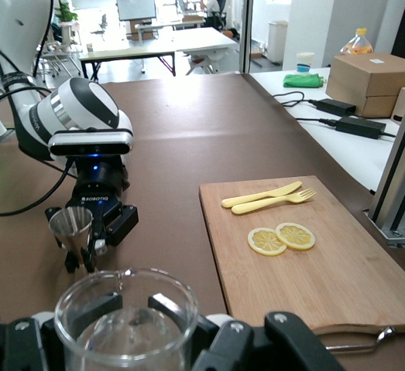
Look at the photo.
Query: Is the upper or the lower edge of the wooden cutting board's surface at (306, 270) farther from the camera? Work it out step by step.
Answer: Normal (right, down, forward): [0.00, -0.84, -0.54]
Result: upper
